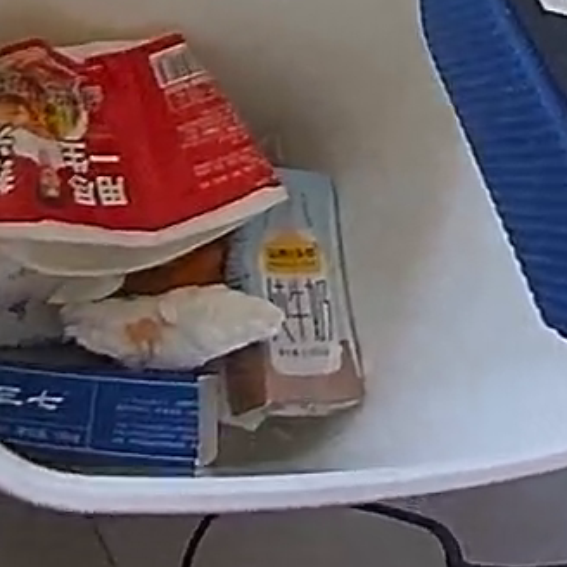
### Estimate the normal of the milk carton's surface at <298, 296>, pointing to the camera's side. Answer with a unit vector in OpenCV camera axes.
x=0.36, y=-0.37, z=-0.86

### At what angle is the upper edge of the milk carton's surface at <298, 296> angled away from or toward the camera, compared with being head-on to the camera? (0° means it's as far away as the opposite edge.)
away by 23°

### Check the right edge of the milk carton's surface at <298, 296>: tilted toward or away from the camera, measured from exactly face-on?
away

